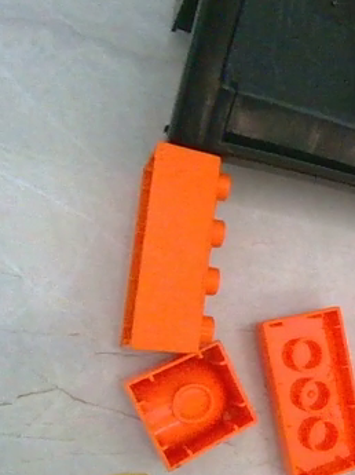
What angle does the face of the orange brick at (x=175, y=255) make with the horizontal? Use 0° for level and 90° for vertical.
2°
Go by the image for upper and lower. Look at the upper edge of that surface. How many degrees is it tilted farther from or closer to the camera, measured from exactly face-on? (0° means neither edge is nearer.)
7° farther from the camera
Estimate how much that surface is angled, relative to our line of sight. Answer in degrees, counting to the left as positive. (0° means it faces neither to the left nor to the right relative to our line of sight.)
-9
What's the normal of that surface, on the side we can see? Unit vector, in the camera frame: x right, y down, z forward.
[0.16, -0.14, -0.98]
